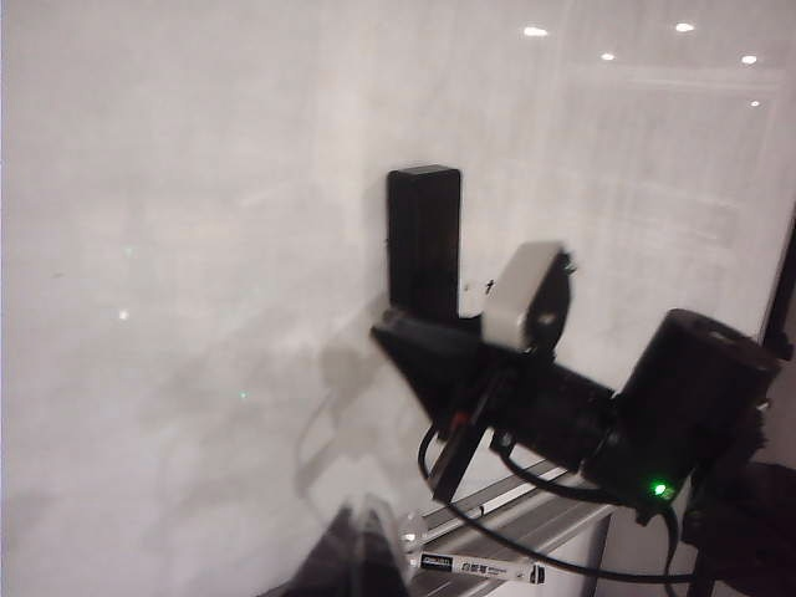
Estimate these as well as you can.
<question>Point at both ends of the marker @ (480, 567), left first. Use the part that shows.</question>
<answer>(419, 559) and (544, 575)</answer>
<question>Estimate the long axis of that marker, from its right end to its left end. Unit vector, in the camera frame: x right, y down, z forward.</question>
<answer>[-0.98, -0.04, 0.19]</answer>
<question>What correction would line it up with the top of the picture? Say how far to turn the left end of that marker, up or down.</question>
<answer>turn it 7 deg down</answer>
